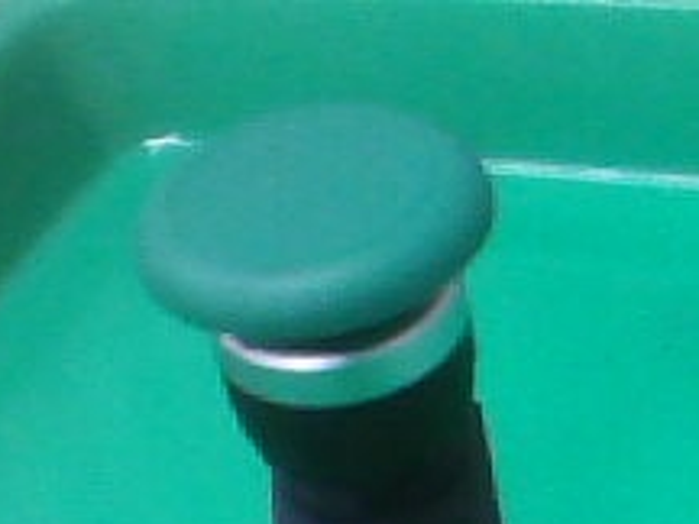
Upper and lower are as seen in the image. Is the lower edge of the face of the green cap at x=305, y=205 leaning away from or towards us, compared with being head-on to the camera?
towards us
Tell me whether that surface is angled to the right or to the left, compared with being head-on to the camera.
to the left
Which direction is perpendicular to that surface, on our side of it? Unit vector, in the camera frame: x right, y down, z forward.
[-0.18, -0.82, -0.54]
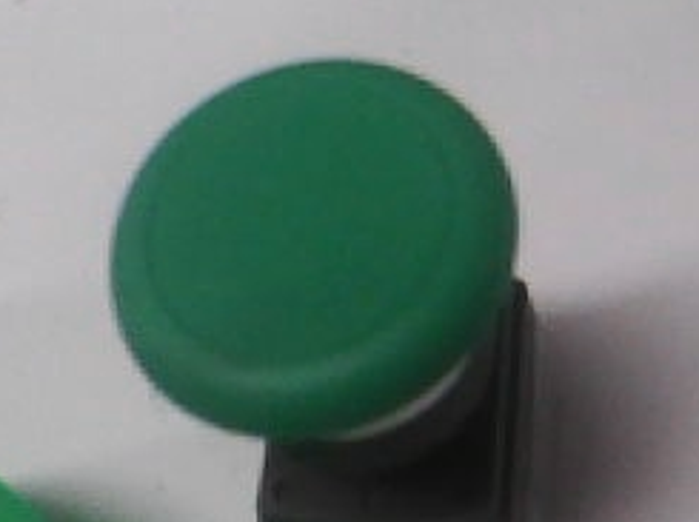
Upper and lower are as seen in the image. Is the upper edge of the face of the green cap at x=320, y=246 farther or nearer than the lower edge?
farther
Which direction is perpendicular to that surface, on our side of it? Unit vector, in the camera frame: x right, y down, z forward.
[-0.17, -0.45, -0.88]
